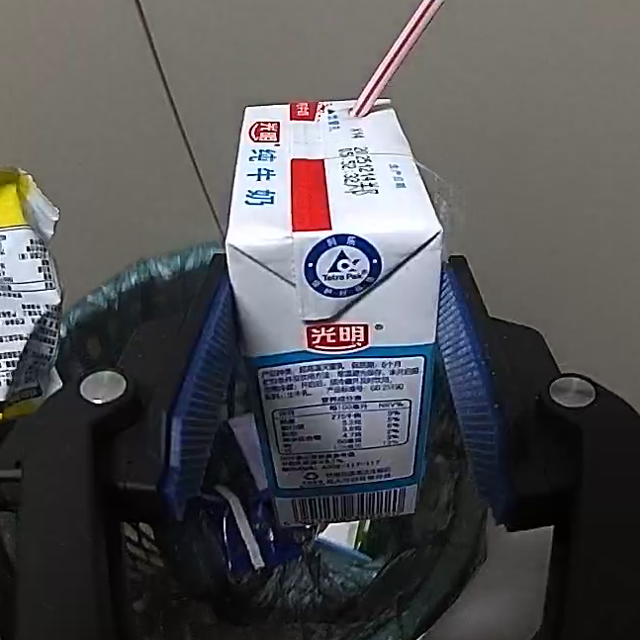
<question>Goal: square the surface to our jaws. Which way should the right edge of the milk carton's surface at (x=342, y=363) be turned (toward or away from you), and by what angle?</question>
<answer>turn it 5° toward me</answer>
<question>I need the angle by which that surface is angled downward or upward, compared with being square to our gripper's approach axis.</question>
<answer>6° downward</answer>
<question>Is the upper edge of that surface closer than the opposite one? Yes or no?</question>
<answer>yes</answer>
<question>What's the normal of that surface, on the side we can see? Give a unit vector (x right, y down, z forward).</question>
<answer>[0.06, 0.63, -0.77]</answer>
